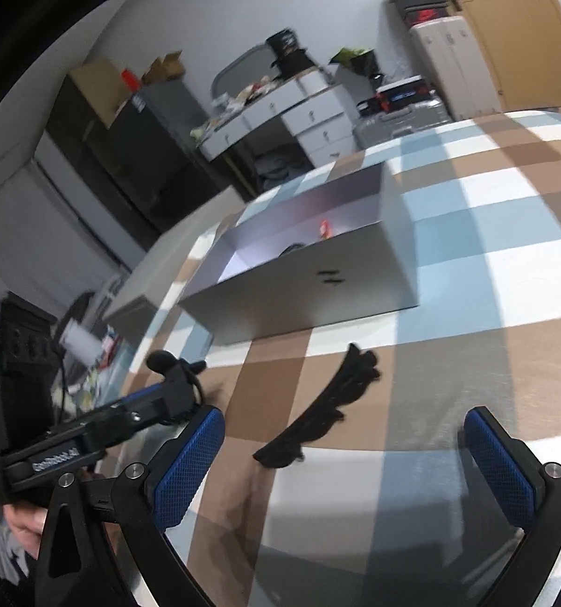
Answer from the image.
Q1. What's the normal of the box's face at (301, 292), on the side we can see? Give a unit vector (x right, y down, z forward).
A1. (-0.28, 0.73, -0.62)

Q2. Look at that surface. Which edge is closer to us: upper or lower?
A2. Upper

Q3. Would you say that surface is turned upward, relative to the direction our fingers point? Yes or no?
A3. No

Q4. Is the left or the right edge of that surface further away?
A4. Left

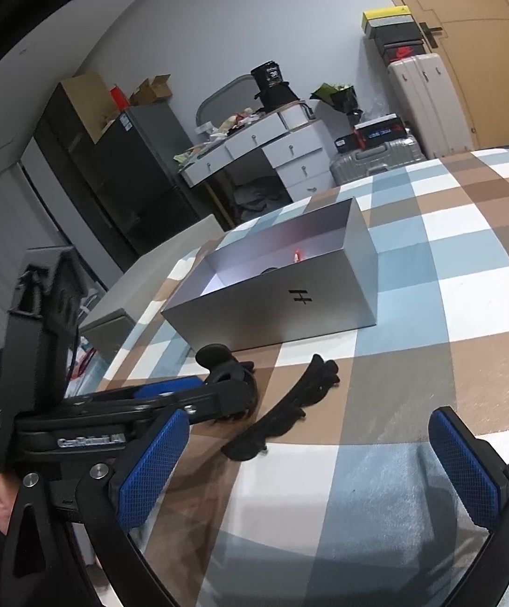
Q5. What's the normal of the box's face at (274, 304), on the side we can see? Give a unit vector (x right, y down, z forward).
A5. (-0.33, 0.64, -0.69)

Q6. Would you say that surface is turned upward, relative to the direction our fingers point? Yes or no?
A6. No

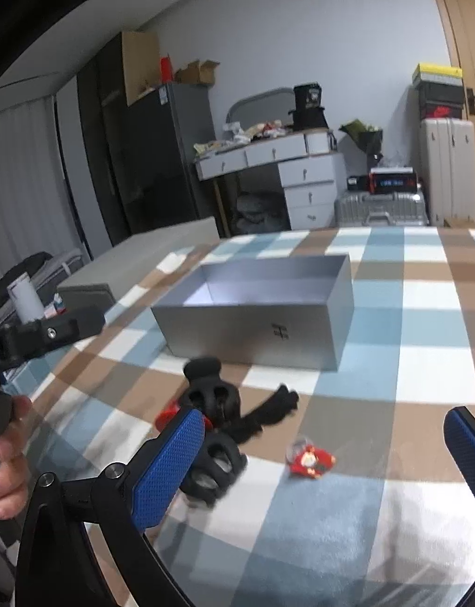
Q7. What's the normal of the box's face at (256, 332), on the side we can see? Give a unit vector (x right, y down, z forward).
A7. (-0.46, 0.51, -0.73)

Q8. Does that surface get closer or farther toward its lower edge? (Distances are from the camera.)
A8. Farther

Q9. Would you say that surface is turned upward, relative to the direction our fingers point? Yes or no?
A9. No

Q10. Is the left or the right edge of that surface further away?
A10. Left

